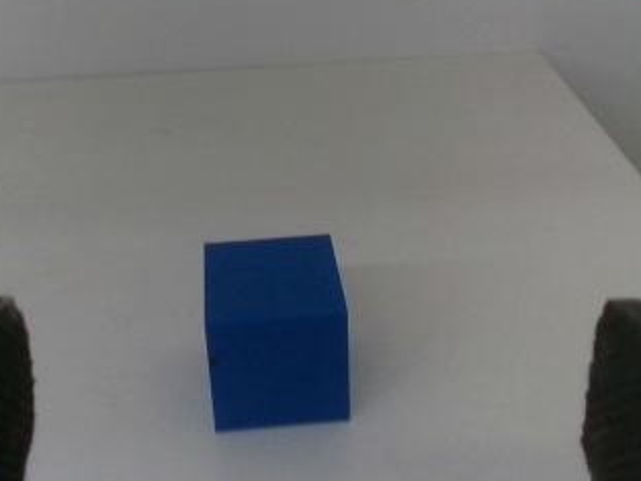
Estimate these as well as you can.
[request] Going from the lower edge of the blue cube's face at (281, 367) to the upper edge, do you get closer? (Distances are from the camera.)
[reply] yep
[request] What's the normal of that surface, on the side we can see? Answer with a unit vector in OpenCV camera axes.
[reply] (0.13, 0.56, -0.82)
